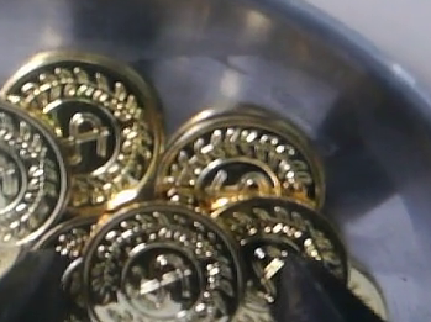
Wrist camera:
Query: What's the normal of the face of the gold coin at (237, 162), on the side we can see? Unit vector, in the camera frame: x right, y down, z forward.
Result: (0.01, 0.36, -0.93)
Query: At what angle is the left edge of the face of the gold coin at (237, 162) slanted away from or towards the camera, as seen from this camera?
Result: towards by 3 degrees
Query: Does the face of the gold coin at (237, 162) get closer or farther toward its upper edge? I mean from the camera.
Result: closer
